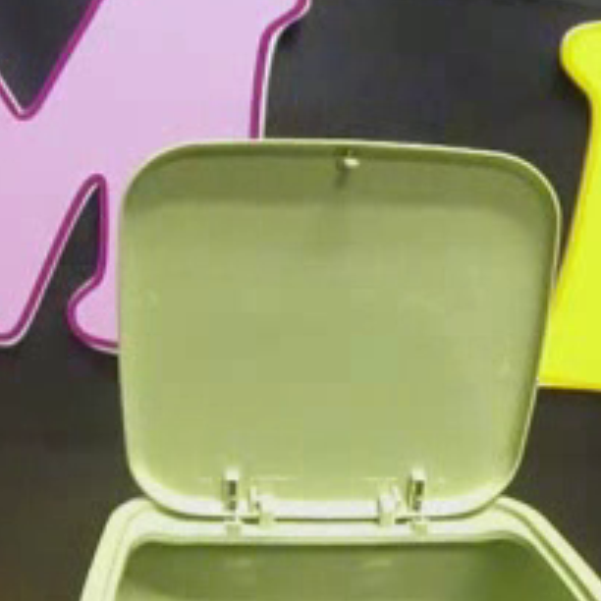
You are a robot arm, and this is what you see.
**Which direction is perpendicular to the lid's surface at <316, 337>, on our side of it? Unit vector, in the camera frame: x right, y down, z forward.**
x=0.09, y=0.25, z=-0.96

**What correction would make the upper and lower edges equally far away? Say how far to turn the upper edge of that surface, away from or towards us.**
turn it 17° away from us

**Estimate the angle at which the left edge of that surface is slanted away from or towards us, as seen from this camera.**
6° towards

